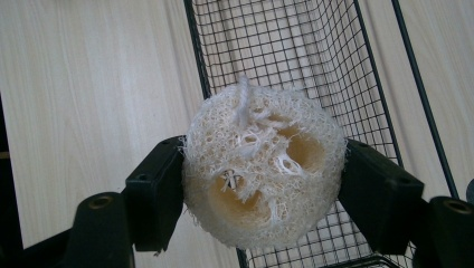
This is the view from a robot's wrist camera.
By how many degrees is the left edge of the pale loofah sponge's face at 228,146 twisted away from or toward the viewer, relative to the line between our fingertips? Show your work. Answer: Normal (right, down, forward): (0.02, 0.17, -0.98)
Line between the fingertips: (1.00, 0.01, 0.01)
Result: 1° toward
